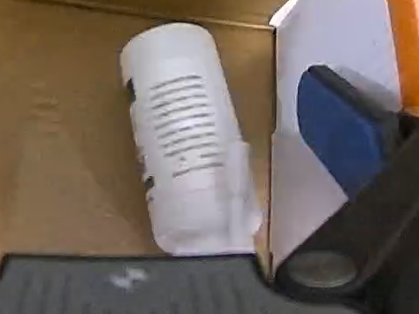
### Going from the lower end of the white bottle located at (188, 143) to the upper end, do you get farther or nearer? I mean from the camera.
Farther

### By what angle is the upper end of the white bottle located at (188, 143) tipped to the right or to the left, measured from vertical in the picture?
Left by 12°

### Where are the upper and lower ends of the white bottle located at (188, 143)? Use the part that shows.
(163, 26) and (214, 260)

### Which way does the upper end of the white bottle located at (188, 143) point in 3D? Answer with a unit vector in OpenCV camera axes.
[-0.21, -0.93, 0.30]

